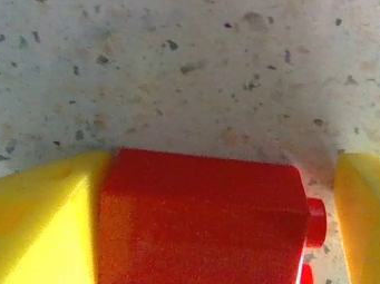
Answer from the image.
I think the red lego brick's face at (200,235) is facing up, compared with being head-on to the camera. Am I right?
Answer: no
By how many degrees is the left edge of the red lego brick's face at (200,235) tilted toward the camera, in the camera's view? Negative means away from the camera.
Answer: -5
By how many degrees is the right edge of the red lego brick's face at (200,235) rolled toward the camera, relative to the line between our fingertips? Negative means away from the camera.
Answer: 1
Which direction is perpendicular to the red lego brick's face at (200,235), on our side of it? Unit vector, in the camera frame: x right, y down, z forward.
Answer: [-0.09, 0.48, -0.87]
